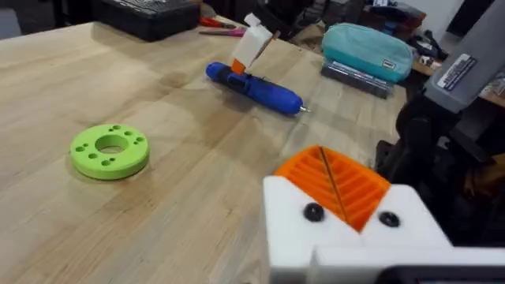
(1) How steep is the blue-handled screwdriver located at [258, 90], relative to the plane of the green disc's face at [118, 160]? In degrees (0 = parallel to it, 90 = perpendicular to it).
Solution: 1°
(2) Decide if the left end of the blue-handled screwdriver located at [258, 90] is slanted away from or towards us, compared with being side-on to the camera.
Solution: away
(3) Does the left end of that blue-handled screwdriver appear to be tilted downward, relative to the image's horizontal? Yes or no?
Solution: no
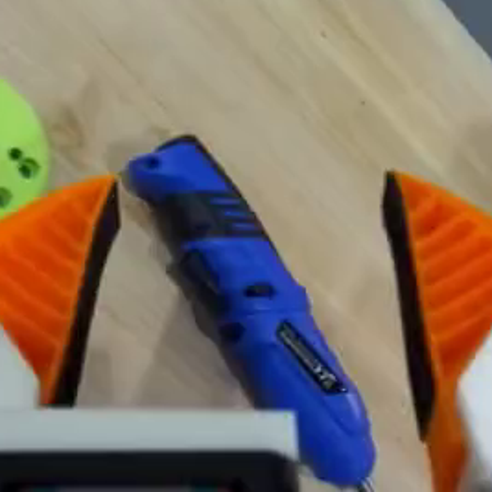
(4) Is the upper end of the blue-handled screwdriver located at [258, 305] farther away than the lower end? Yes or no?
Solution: no
